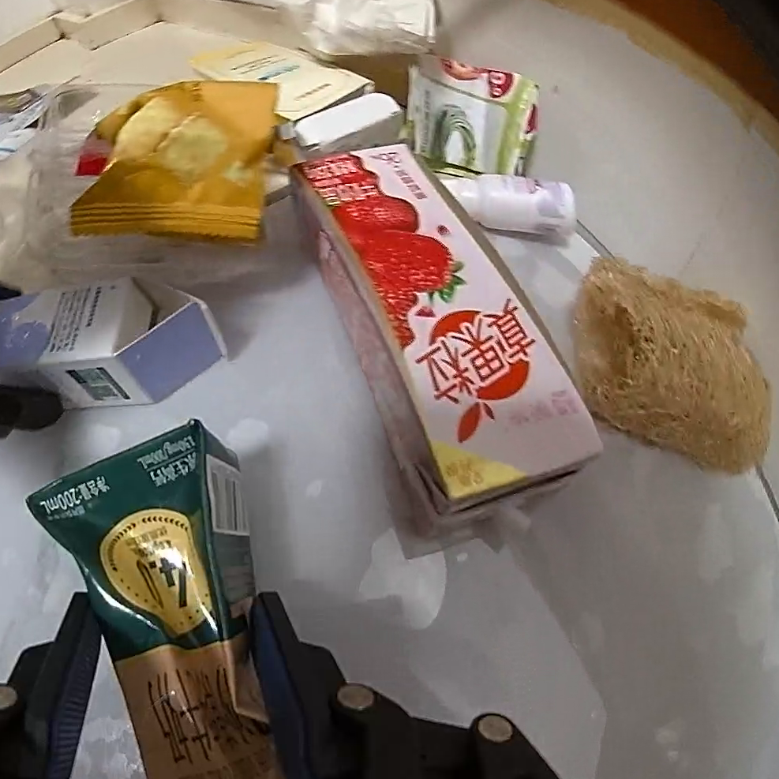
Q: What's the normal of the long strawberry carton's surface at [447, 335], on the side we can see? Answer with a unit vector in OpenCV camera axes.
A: (0.10, -0.48, -0.87)
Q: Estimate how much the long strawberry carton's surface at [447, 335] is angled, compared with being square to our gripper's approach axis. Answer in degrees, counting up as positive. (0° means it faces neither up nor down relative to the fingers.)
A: 34
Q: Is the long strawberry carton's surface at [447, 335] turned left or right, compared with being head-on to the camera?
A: Right.
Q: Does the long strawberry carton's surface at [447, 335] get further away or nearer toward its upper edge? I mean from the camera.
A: Further away.
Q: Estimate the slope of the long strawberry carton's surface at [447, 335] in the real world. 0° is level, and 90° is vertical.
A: 1°.
